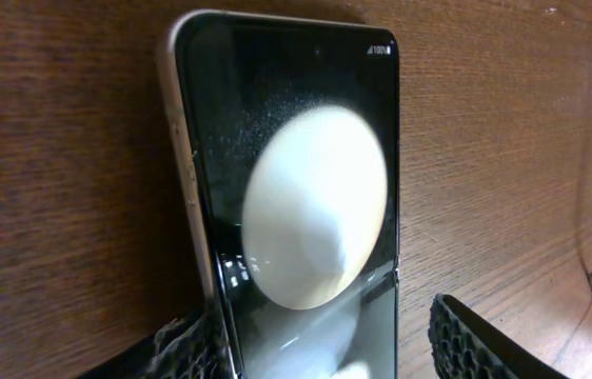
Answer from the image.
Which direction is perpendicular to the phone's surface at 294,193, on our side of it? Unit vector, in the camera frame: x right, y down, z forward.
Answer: [0.51, 0.20, -0.84]
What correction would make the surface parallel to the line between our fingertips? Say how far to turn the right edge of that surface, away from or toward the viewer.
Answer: turn it toward the viewer by 38°
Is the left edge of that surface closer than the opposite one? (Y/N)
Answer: Y
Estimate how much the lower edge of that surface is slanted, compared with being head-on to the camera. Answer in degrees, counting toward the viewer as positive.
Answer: -14
